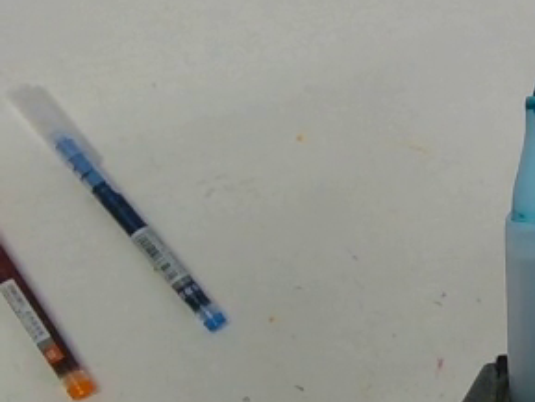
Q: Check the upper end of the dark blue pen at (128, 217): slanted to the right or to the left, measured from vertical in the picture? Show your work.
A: Ends: upper (21, 86); lower (220, 329)
Result: left
